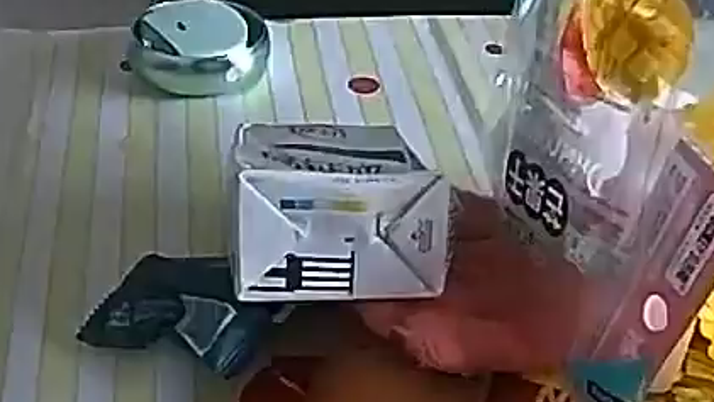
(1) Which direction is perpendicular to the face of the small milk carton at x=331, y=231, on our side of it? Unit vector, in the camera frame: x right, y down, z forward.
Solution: (0.14, 0.17, -0.98)
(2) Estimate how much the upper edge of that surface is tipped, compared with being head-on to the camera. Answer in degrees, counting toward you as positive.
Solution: 11
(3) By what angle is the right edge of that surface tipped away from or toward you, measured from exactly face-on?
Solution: Away by 7 degrees
